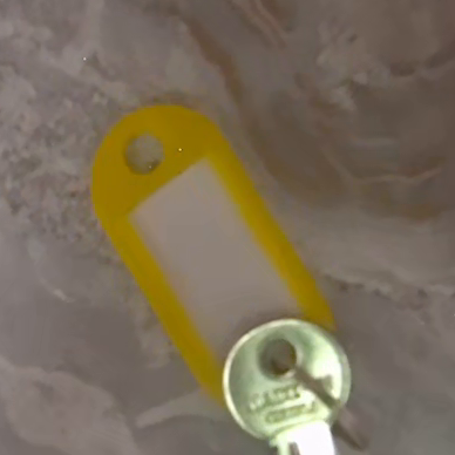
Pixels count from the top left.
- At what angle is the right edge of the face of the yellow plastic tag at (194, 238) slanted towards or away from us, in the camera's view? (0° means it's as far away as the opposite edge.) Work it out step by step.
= Normal (right, down, forward): [-0.02, -0.11, -0.99]
Result: 4° towards
